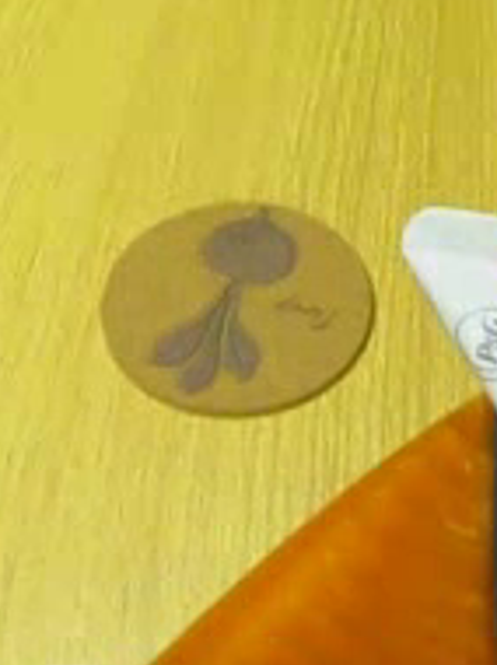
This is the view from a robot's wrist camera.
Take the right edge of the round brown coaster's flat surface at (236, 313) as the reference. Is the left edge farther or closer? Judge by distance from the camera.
farther
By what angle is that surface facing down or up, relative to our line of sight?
28° up
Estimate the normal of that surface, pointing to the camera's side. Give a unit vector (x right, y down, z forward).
[-0.16, -0.45, -0.88]
